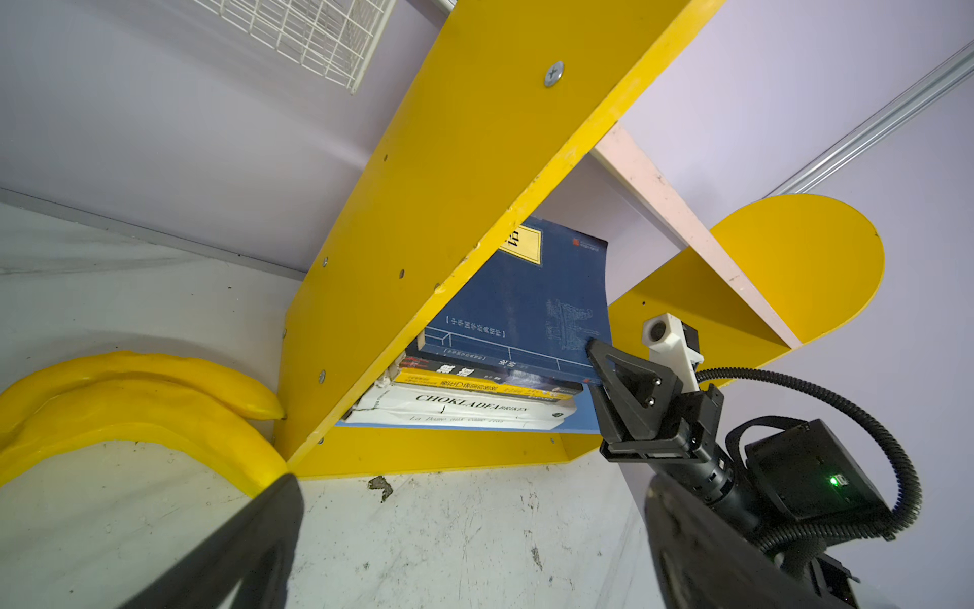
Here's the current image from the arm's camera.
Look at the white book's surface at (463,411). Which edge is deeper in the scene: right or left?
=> right
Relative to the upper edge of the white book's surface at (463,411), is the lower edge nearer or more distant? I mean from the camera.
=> more distant
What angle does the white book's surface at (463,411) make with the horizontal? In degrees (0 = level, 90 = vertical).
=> 90 degrees
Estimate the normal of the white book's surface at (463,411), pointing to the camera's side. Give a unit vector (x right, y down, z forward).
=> (0.25, 0.77, -0.59)
